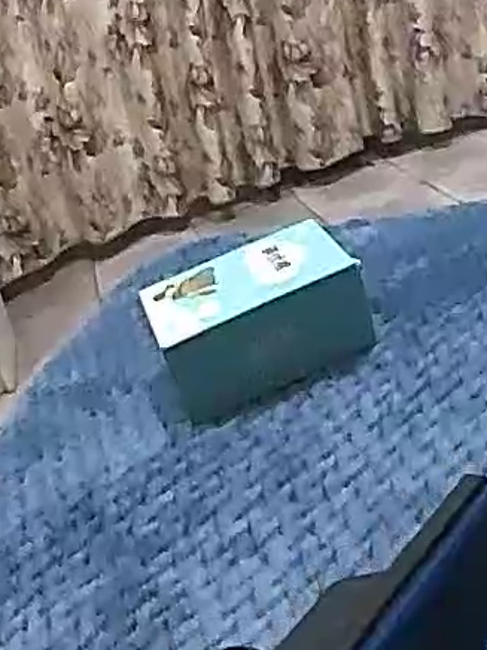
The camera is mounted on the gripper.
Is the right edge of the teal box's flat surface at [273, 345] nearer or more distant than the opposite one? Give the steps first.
Normal (right, down, forward): (0.21, 0.33, -0.92)
Result: More distant
